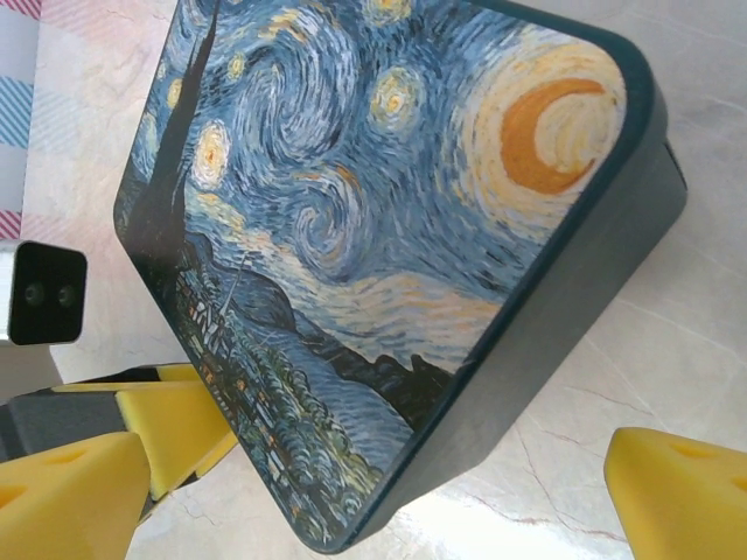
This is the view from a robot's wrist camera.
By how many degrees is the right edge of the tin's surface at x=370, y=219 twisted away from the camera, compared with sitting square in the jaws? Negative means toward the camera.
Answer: -39
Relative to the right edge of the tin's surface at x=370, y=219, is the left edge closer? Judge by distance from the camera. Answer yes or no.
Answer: No.
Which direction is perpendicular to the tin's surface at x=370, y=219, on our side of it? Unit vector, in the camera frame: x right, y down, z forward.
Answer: (-0.63, -0.04, -0.77)
